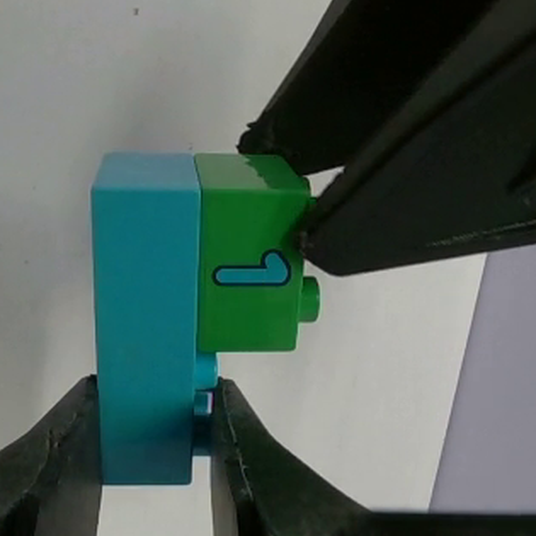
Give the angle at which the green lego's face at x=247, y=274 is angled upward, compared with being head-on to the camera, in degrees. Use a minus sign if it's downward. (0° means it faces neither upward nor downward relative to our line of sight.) -20
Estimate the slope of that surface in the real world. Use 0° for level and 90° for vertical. 39°.
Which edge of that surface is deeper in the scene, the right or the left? Right.
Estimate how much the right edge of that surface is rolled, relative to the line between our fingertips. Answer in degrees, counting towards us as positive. -5
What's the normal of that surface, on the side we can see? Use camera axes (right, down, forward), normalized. (0.19, 0.33, -0.92)
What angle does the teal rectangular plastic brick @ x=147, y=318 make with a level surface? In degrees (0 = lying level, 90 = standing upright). 4°.
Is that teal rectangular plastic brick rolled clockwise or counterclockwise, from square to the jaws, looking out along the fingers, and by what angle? 1° CW.
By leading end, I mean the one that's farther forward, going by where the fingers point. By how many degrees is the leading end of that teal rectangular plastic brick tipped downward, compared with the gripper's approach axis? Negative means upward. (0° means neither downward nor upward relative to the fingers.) -64
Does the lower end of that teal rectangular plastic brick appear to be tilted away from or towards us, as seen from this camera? Away.
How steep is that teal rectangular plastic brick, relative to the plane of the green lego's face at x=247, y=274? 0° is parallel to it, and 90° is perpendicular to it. 1°.
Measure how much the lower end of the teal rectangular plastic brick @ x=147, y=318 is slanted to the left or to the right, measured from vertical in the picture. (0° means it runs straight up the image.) 0°.
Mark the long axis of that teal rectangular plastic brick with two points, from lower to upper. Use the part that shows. x=148, y=484 and x=147, y=154
